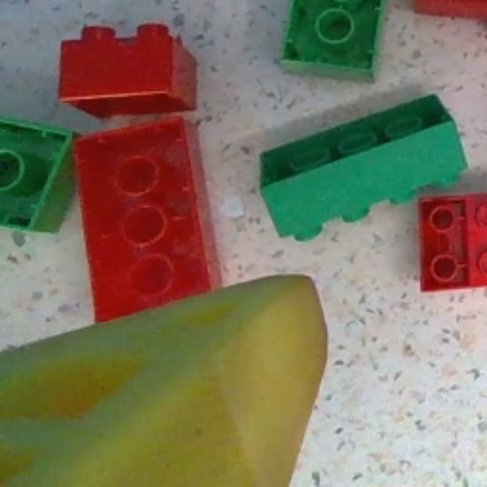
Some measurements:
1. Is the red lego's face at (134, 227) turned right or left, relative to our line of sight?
left
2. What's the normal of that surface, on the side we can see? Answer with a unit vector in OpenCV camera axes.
x=-0.19, y=-0.04, z=-0.98
